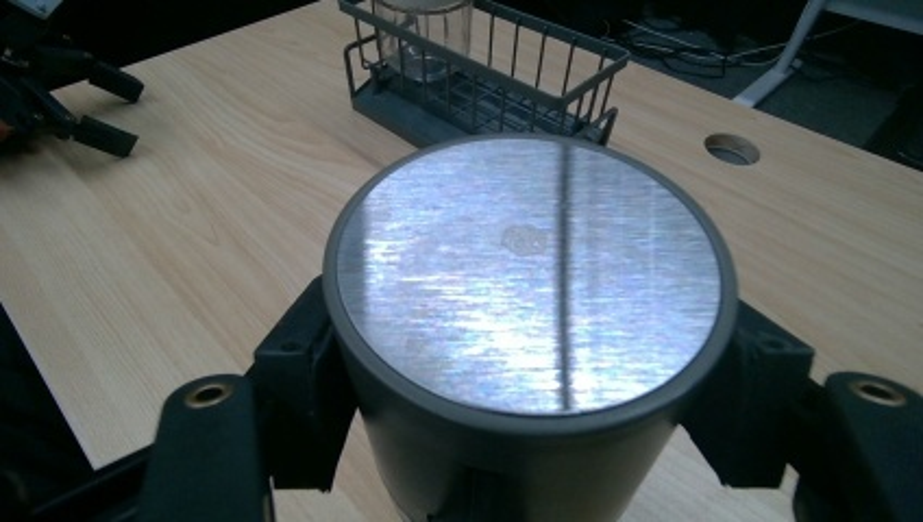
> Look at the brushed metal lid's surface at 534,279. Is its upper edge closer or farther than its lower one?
Farther.
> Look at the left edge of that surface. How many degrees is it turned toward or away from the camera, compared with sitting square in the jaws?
0 deg.
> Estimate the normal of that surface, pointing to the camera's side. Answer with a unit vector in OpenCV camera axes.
x=0.01, y=-0.66, z=-0.75
